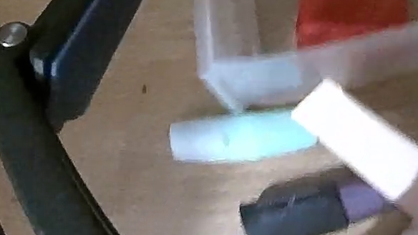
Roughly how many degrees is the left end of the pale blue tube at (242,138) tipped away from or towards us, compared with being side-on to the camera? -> 7° away
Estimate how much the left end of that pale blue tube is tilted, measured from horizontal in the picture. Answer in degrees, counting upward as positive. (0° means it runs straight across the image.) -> -6
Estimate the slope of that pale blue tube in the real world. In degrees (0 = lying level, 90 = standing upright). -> 1°
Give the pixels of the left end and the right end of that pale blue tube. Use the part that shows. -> (170,144) and (314,127)
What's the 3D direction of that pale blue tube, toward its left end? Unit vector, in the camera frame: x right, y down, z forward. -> [-0.98, 0.13, 0.18]
